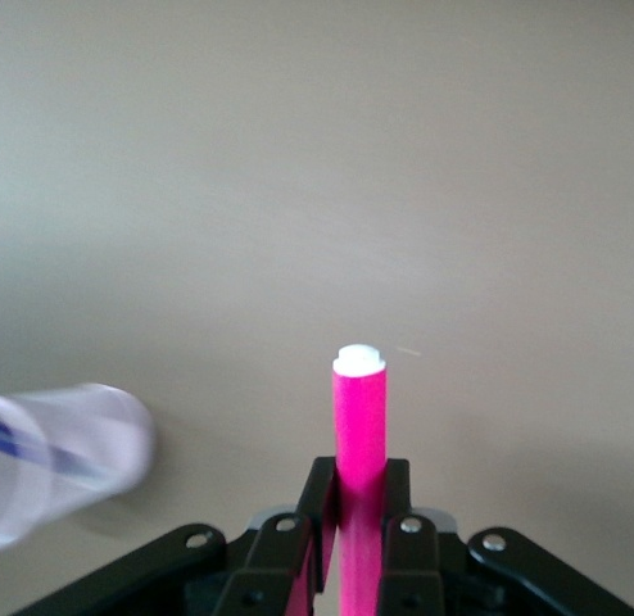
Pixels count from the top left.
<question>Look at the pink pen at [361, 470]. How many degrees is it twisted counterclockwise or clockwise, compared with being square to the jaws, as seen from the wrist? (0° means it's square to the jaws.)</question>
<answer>2° clockwise</answer>
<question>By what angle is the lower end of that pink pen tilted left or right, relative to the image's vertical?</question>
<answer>0°</answer>
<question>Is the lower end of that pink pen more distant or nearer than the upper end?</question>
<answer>More distant</answer>
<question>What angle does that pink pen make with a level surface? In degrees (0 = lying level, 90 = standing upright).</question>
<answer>17°</answer>
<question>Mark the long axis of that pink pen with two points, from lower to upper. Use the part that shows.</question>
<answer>[361, 615] and [360, 344]</answer>
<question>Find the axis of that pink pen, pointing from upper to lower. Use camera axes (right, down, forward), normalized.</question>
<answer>x=0.02, y=0.97, z=0.24</answer>
